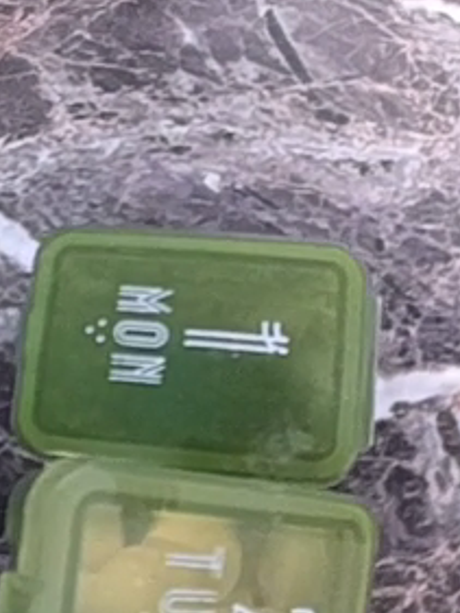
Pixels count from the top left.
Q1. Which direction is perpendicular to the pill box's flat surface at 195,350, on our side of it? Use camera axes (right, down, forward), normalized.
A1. (0.00, -0.28, -0.96)

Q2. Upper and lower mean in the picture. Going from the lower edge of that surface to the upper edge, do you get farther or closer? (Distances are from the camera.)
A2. farther

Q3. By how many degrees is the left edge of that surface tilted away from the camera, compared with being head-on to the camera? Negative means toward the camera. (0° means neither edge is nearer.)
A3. 3

